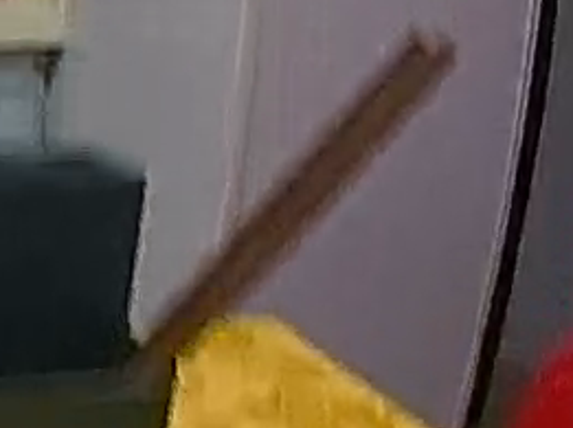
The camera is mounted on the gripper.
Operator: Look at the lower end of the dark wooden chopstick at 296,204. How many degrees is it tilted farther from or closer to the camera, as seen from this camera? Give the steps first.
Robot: Ends: lower 139,365; upper 446,38
Axis, upper to lower (right, down, forward): x=-0.70, y=0.71, z=0.02
Result: 0 degrees
